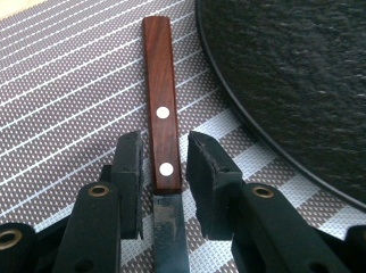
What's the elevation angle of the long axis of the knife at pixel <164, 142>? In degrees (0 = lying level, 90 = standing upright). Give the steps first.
Ends: upper <155, 16>; lower <173, 272>
Axis, lower to upper (right, down, forward): x=-0.09, y=-0.96, z=0.28
Up: x=0.17, y=-0.36, z=-0.92
Result: 4 degrees
